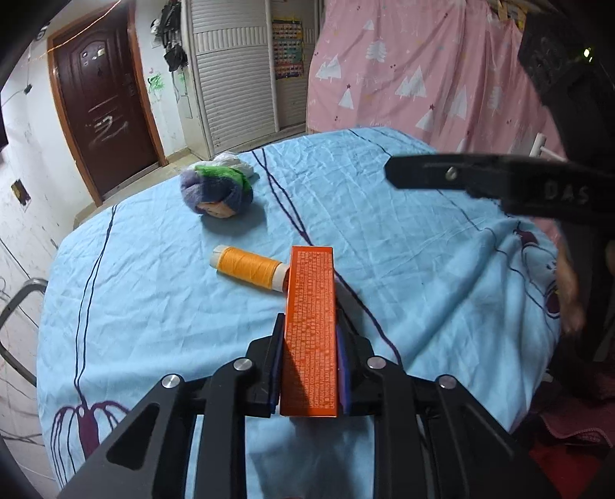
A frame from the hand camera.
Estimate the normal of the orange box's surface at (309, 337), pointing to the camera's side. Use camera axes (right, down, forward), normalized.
x=0.00, y=-0.67, z=-0.74

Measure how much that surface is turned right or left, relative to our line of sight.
0°

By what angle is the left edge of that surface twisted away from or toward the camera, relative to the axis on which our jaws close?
away from the camera by 1°

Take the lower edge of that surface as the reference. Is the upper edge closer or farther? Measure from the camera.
farther

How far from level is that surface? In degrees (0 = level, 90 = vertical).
2°

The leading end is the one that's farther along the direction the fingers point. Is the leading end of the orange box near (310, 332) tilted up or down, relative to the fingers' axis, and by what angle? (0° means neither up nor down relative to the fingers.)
up by 35°

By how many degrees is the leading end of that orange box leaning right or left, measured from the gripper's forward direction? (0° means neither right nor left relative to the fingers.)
right by 1°

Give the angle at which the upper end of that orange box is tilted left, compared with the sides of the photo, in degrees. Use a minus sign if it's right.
-1

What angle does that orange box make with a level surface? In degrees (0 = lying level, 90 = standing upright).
1°

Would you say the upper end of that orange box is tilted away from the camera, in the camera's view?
yes

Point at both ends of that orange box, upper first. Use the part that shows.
(311, 246) and (308, 416)

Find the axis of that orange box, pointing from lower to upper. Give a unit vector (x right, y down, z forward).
x=0.02, y=-0.74, z=0.67

